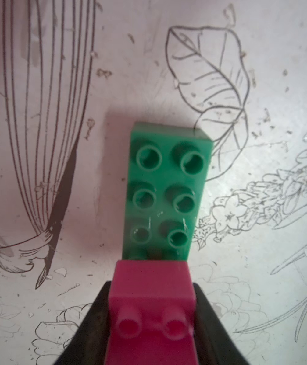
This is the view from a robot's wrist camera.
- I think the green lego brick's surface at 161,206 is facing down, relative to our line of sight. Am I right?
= yes
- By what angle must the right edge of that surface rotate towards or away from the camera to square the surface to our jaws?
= turn it 1° away from the camera
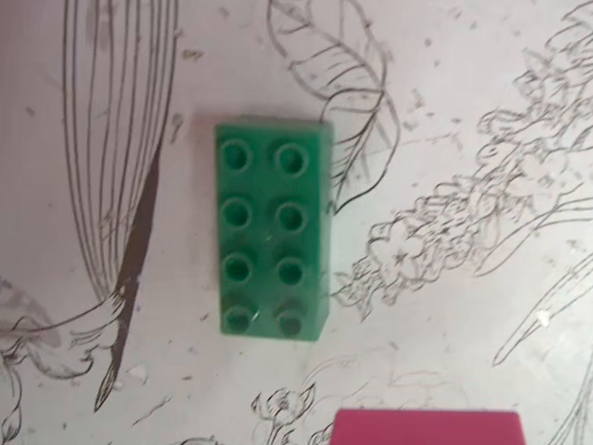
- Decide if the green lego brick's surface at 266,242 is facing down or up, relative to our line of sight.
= down
